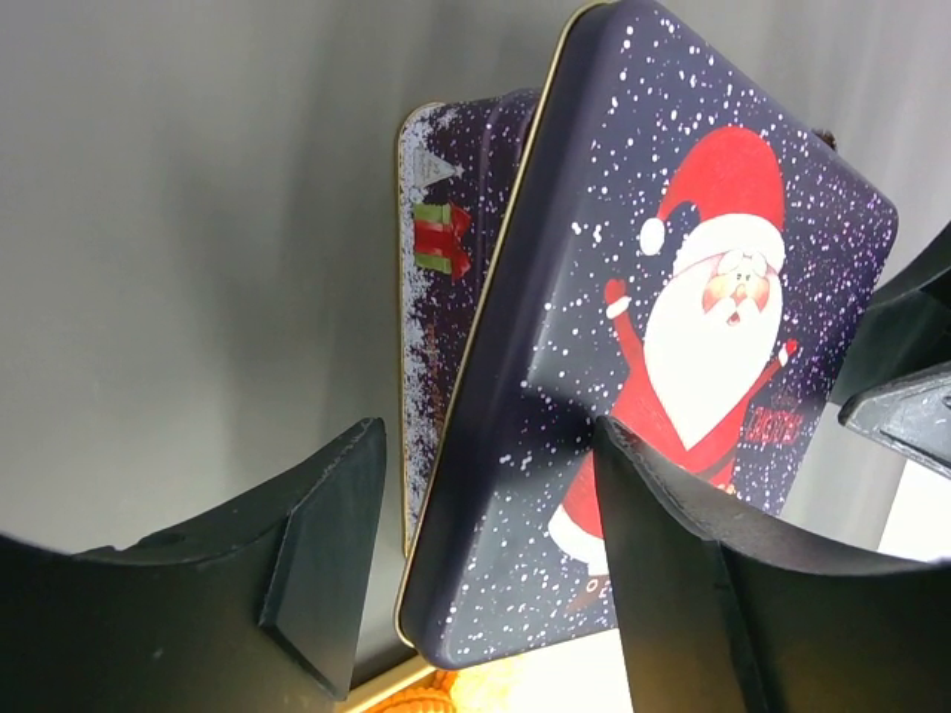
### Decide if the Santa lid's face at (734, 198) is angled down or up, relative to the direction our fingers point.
up

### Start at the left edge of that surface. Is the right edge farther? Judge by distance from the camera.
yes

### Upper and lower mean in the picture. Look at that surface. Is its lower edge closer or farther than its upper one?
farther

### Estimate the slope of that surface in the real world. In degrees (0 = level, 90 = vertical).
6°

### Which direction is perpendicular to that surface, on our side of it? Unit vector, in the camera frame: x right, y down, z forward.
[0.52, 0.34, -0.78]

